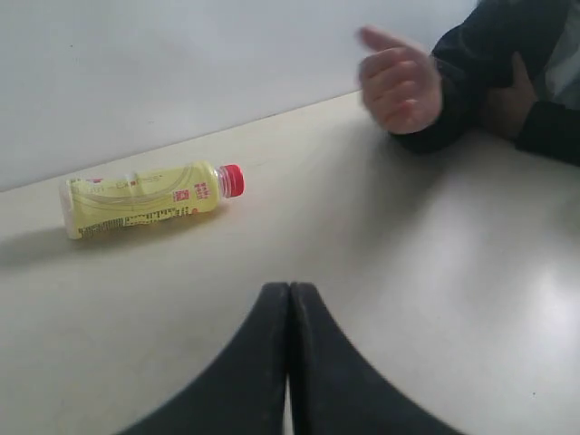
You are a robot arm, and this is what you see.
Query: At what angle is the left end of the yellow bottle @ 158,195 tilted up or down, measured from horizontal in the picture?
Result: 13° down.
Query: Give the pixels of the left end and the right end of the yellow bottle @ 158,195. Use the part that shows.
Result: 63,217 and 243,176
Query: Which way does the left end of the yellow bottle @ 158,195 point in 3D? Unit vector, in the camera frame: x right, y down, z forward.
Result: [-0.89, 0.25, -0.39]
